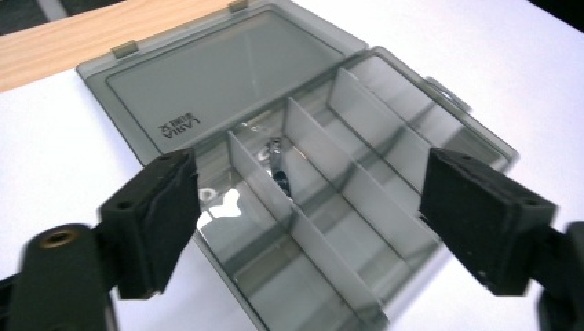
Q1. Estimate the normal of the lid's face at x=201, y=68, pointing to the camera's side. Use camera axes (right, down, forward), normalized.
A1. (0.12, -0.51, -0.85)

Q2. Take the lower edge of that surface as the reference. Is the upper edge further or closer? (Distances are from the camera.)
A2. further

